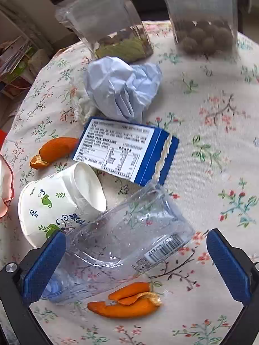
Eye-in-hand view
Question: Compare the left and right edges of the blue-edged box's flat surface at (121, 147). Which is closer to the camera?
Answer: right

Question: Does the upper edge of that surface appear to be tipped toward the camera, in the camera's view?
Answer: no

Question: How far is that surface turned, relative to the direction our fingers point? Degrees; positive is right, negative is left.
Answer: -23

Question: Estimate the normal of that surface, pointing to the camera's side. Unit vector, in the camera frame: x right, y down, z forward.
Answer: x=-0.38, y=-0.27, z=-0.88

